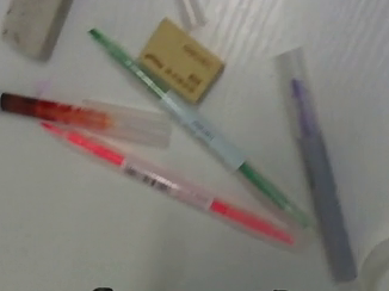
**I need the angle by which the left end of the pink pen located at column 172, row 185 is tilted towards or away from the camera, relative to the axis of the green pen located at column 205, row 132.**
5 degrees away

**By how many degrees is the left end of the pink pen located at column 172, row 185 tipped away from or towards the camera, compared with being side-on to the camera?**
4 degrees away

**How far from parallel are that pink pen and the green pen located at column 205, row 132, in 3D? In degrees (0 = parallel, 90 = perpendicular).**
16 degrees

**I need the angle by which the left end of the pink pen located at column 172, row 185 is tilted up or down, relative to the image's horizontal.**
25 degrees up

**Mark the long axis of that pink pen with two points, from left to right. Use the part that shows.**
column 42, row 123 and column 294, row 243

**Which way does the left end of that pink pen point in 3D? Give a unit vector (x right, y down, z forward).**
[-0.90, -0.43, 0.06]

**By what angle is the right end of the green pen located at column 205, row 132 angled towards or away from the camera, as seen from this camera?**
0 degrees

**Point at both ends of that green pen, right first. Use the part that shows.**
column 308, row 226 and column 91, row 29

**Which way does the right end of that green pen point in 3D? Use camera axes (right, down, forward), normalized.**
[0.75, 0.66, 0.00]

